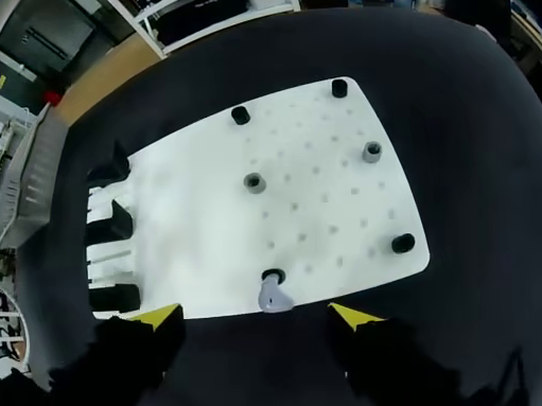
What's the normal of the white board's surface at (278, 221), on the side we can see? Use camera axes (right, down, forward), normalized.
[-0.22, -0.28, -0.93]
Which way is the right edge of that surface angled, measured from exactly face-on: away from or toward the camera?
toward
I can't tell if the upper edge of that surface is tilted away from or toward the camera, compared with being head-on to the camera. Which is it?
away
